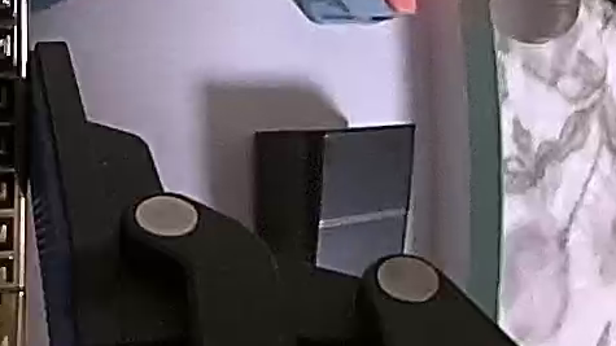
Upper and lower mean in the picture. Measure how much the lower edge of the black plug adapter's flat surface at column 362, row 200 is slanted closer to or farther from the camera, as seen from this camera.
Farther by 4 degrees.
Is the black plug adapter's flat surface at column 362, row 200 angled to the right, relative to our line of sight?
Yep.
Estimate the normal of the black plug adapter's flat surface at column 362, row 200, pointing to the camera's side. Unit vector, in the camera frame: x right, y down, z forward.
(0.61, 0.03, -0.80)
